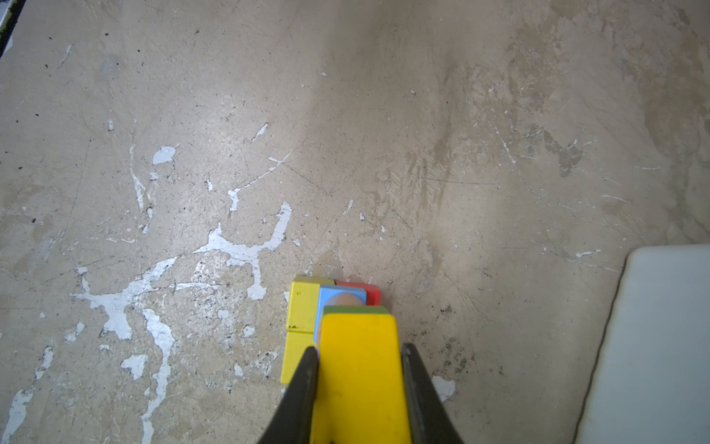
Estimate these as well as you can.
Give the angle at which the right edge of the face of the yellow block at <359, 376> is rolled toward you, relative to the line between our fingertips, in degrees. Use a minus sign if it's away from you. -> 1
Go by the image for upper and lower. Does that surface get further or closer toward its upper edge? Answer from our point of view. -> further
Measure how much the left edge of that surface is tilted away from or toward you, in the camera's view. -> 0 deg
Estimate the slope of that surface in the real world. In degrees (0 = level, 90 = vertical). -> 38 deg
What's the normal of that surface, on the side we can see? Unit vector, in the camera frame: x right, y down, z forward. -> x=-0.02, y=-0.66, z=-0.75
